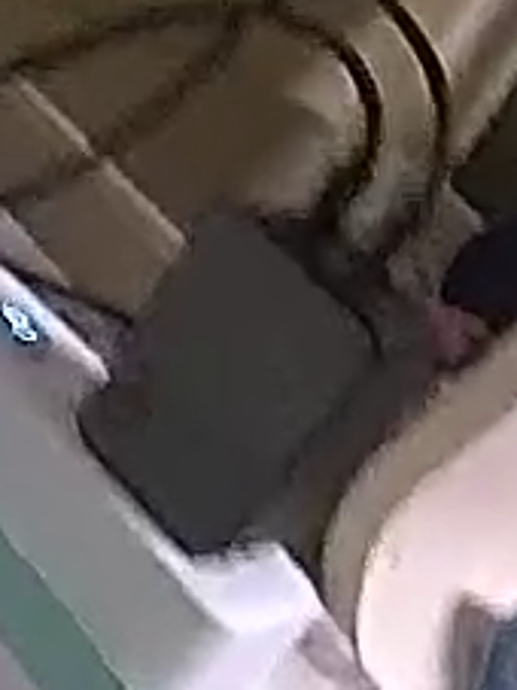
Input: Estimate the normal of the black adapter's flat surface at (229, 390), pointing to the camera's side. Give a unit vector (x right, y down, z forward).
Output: x=-0.43, y=0.07, z=-0.90
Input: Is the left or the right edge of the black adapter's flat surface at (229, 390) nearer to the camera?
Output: right
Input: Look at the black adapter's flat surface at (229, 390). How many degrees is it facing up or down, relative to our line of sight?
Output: 6° down
